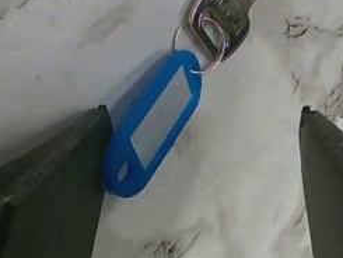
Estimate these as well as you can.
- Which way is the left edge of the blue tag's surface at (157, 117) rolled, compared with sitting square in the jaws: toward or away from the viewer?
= toward
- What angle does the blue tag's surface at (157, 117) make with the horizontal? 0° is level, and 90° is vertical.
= 1 degree
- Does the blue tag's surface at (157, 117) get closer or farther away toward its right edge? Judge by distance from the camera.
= farther away
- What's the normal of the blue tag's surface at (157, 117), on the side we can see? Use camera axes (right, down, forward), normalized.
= [0.58, 0.23, -0.78]
